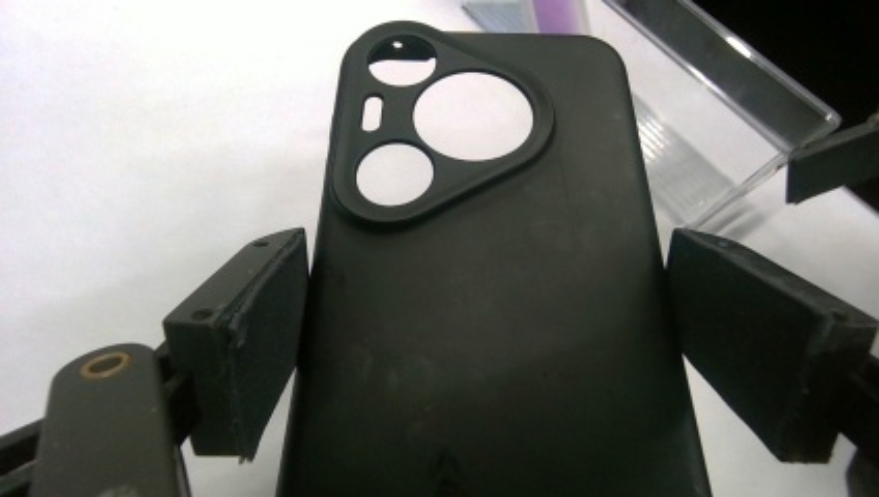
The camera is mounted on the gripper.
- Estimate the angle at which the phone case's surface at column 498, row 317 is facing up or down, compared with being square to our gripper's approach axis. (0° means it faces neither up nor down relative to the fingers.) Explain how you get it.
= Normal (right, down, forward): x=-0.01, y=-0.40, z=-0.91
Fingers: x=0.00, y=-0.30, z=0.95
Result: Up by 41°
